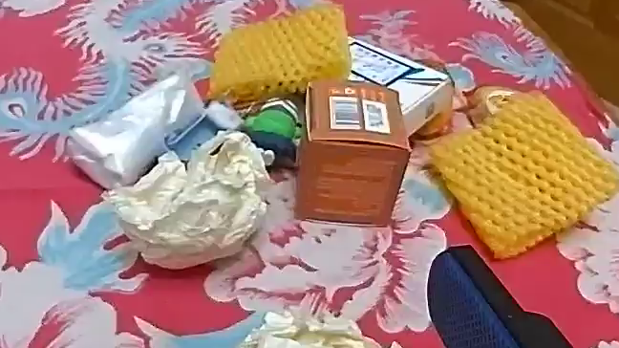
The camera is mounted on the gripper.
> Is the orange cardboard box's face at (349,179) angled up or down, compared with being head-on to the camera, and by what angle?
42° down.
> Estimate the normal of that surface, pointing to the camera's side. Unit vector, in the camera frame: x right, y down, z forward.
[-0.01, 0.66, -0.75]
